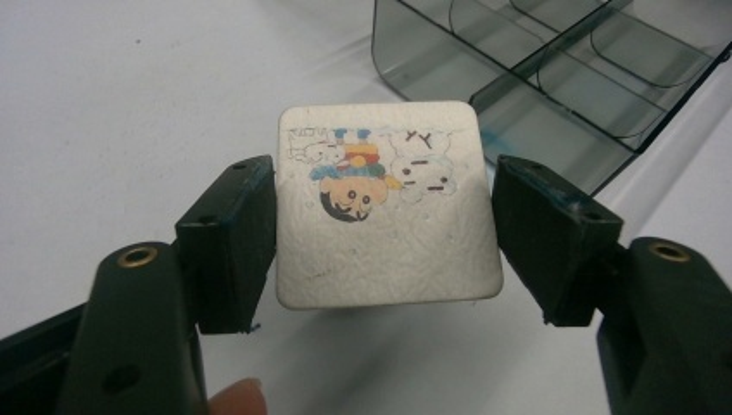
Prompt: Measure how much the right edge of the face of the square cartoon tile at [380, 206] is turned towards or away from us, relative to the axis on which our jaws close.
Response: Away from us by 1°

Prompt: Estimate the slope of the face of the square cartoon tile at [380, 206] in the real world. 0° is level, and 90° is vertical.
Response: 12°

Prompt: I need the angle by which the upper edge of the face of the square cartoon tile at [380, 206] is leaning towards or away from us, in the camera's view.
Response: Away from us by 21°

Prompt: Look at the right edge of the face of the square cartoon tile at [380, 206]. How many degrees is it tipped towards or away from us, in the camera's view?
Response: Away from us by 3°

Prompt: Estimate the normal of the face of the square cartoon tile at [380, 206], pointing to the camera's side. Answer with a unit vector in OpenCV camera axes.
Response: x=0.01, y=-0.36, z=-0.93

